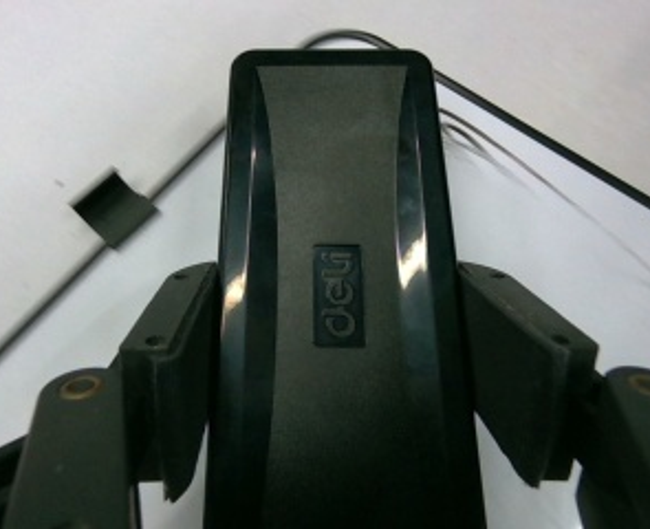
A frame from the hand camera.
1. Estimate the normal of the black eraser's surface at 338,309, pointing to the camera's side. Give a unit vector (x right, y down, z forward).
(0.05, -0.38, -0.92)
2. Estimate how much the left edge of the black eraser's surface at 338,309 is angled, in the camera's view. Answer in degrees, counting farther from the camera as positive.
-5
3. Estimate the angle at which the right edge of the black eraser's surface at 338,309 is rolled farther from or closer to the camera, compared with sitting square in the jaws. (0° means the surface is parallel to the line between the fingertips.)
0 deg
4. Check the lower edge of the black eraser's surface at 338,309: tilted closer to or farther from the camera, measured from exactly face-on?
Closer to the camera
